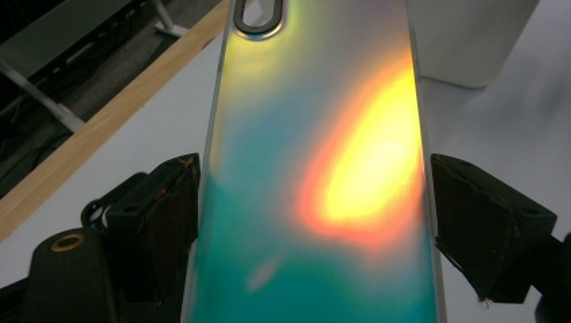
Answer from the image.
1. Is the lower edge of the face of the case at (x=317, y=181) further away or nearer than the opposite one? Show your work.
Normal (right, down, forward): [-0.04, -0.29, -0.95]
Result: nearer
